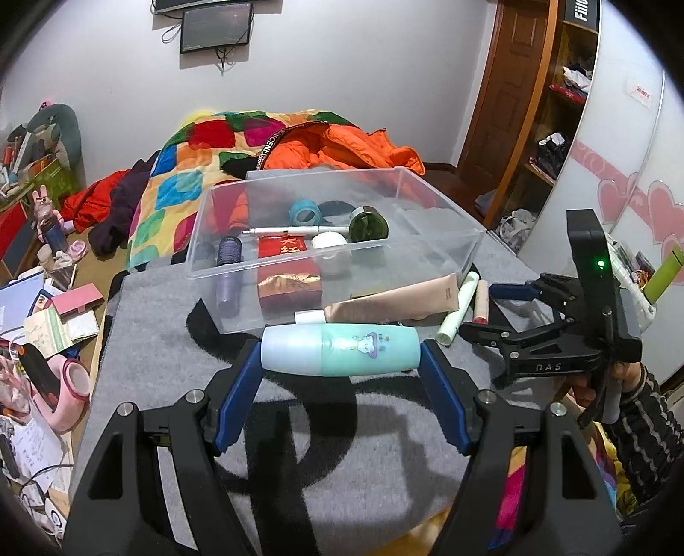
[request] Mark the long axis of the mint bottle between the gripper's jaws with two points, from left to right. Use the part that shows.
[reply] (260, 349) and (420, 347)
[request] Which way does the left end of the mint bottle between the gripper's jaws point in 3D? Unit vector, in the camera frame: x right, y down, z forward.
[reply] [-1.00, 0.01, -0.05]
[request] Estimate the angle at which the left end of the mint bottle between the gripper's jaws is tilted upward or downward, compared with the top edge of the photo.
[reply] 1° downward
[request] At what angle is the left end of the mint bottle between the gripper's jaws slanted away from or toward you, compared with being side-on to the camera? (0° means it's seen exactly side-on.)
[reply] 2° toward me
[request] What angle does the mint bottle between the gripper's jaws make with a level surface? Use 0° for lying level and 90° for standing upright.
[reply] 3°
